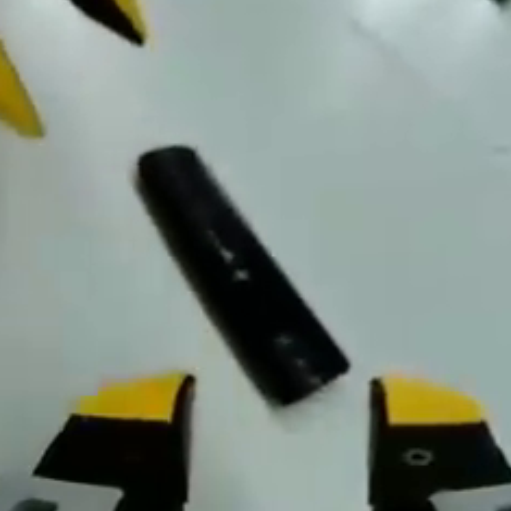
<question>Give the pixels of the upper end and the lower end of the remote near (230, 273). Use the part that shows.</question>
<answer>(154, 147) and (312, 396)</answer>
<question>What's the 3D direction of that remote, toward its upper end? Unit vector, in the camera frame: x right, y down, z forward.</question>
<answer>x=-0.51, y=-0.76, z=0.40</answer>
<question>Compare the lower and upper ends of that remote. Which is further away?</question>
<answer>The upper end</answer>
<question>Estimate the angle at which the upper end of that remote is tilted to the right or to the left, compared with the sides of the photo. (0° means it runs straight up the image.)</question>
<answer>To the left by 32°</answer>
